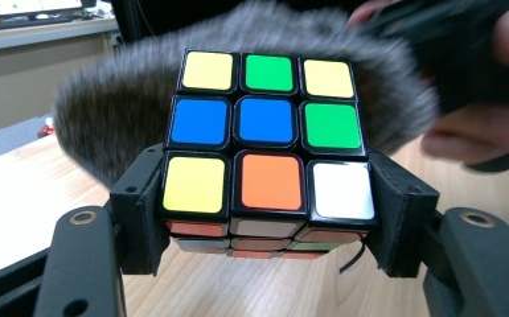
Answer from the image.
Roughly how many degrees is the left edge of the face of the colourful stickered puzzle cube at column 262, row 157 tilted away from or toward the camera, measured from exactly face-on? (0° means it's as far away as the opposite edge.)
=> 7° toward the camera.
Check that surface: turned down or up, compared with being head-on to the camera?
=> Up.
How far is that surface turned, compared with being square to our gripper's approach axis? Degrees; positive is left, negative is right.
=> 0
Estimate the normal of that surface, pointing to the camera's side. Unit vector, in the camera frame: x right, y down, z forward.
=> (0.08, -0.39, -0.92)
